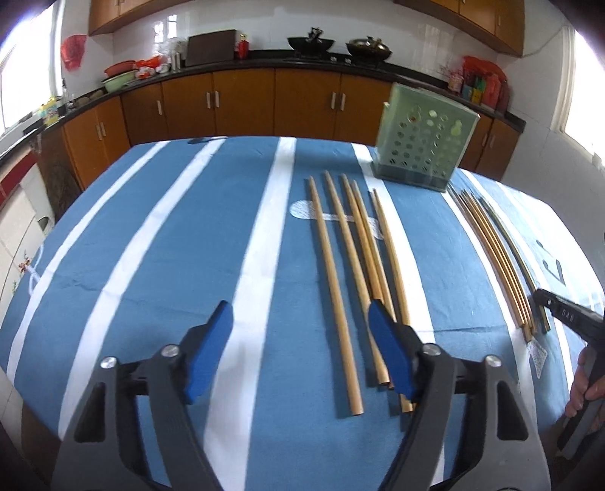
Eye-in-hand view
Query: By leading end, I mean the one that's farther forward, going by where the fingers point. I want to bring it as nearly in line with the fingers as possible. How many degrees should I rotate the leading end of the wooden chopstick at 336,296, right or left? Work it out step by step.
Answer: Ends: upper 310,177; lower 357,414
Axis, lower to upper (right, down, forward): (-0.09, -0.73, 0.68)
Fingers: (-0.01, -0.26, 0.97)
Result: Turn it right by 6°
